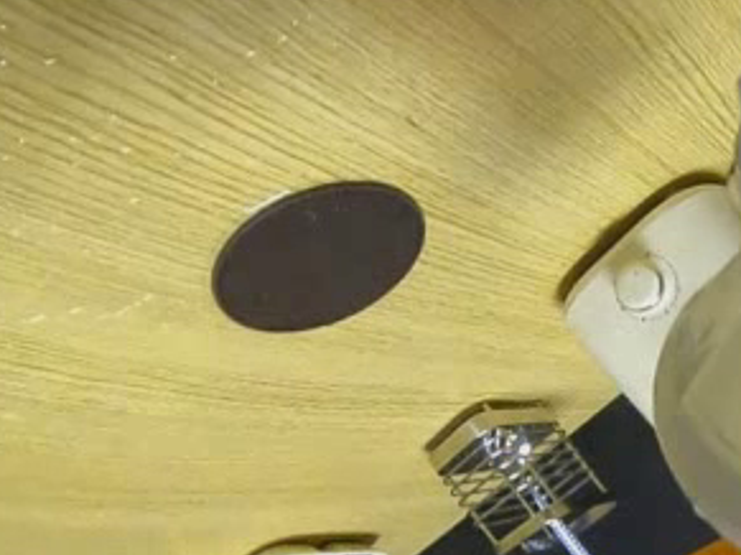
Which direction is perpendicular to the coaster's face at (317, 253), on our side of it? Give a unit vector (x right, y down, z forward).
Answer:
x=0.38, y=0.76, z=-0.52
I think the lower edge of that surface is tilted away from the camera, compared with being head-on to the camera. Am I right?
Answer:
Yes
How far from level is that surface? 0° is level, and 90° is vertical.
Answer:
0 degrees
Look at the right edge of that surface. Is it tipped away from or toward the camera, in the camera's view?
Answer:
Away from the camera
